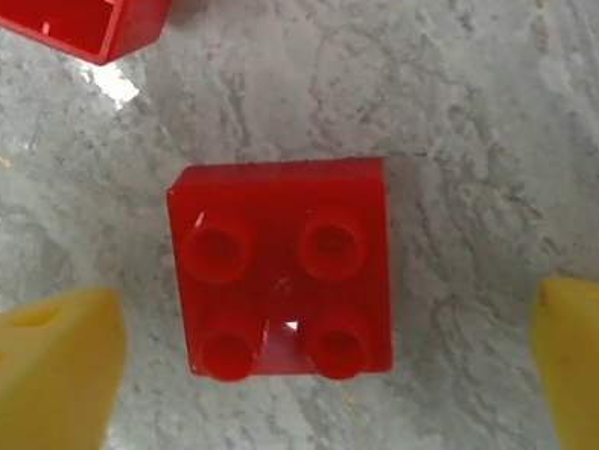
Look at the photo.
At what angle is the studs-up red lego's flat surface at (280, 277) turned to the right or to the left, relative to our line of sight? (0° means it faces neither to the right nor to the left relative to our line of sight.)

7° left

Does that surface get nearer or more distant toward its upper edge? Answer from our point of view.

nearer

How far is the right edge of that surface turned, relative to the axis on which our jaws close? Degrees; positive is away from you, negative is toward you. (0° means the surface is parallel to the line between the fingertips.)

-3

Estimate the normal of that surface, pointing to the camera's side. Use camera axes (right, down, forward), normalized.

x=-0.09, y=0.39, z=-0.92

